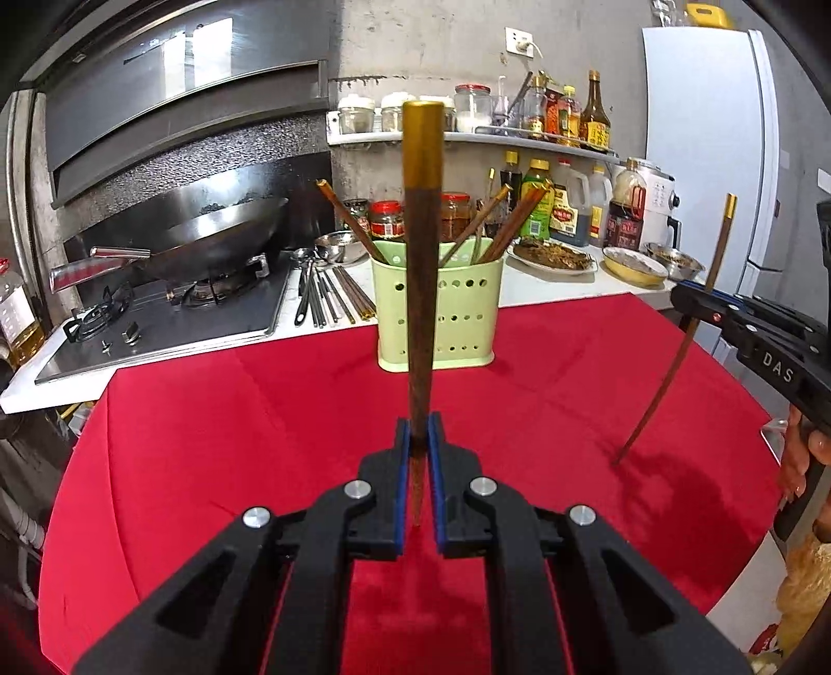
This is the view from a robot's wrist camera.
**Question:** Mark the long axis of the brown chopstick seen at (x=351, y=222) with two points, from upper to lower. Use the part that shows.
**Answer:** (x=317, y=180) and (x=385, y=265)

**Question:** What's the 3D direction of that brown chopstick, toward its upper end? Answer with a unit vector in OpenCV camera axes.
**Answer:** (-0.37, -0.41, -0.84)

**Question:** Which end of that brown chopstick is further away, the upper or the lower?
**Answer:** Lower.

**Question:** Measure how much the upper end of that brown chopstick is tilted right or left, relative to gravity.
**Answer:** 28° left.

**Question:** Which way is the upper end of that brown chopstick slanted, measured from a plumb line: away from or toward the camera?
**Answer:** Toward.

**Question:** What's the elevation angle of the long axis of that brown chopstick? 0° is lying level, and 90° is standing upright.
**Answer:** 54°.

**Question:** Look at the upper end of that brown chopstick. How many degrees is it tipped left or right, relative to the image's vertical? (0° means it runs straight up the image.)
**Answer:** 38° left.

